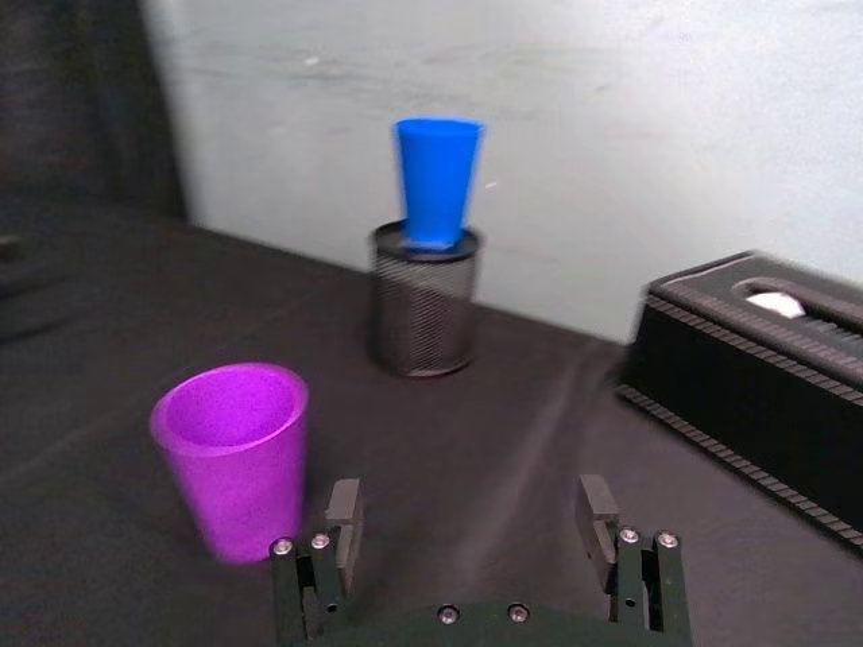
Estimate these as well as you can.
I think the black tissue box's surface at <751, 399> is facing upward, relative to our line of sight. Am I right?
nope

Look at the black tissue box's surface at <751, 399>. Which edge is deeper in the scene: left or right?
the left edge

